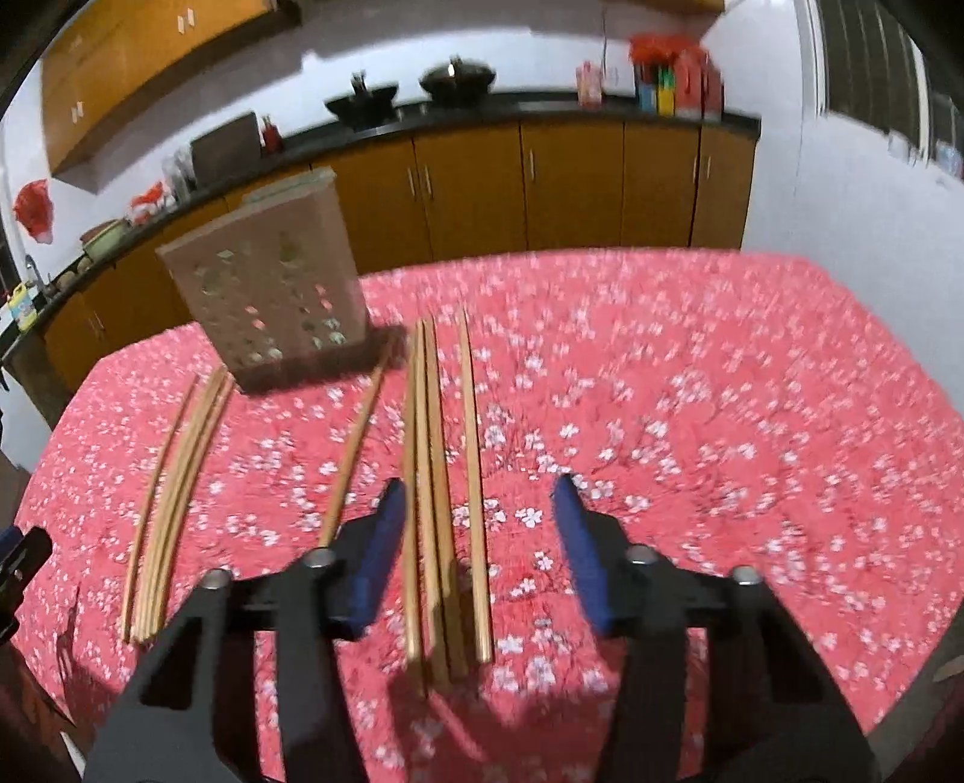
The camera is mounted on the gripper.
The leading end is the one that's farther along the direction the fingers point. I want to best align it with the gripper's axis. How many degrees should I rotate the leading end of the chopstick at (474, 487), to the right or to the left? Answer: turn it right by 4 degrees
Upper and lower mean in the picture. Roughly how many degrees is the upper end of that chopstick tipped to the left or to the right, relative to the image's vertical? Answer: left by 4 degrees
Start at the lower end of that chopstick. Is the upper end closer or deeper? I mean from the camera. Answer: deeper
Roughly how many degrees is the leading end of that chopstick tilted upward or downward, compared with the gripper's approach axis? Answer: up by 29 degrees
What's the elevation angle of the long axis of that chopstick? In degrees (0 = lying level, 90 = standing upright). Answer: 0 degrees
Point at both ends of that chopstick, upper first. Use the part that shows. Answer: (463, 309) and (487, 662)
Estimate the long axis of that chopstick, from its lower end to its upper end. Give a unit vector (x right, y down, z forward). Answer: (-0.07, -0.69, 0.72)
